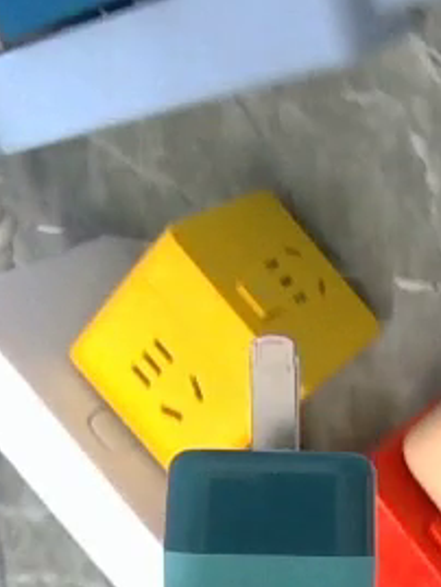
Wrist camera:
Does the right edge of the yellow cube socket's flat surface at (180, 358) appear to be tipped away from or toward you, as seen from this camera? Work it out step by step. Normal (right, down, forward): [-0.54, 0.25, -0.81]
Result: toward
